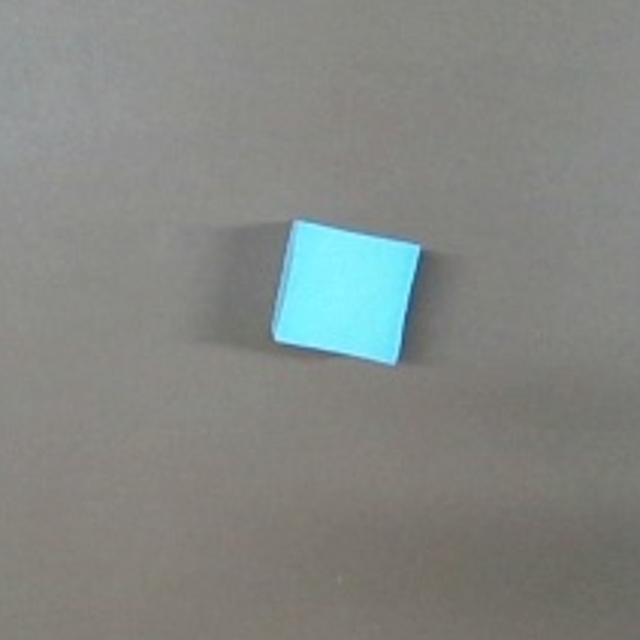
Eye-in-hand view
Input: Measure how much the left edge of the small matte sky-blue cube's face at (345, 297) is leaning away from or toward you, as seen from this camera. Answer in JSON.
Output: {"direction": "toward", "degrees": 7}
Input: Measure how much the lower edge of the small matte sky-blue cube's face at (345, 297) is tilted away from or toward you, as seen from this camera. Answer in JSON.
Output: {"direction": "away", "degrees": 4}
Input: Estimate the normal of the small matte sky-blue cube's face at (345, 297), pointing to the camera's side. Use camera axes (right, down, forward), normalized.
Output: x=0.10, y=0.10, z=-0.99
